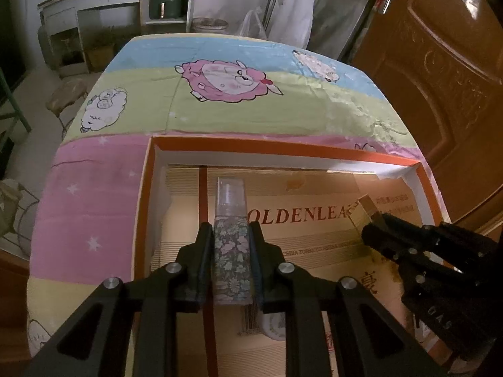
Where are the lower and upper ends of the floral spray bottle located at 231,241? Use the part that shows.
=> 231,306 and 230,176
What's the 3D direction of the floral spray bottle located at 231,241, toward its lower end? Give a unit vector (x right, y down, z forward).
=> x=0.07, y=0.82, z=-0.57
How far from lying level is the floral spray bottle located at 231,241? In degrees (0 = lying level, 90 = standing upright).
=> 5°
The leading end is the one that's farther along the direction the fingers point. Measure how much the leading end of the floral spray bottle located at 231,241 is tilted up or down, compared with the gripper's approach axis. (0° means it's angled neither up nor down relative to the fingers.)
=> 36° up
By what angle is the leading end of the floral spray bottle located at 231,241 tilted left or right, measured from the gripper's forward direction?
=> 1° left
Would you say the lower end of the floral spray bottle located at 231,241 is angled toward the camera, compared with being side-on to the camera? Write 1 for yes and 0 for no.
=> 1
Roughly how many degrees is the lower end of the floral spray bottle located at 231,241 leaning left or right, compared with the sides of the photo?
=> 1° right
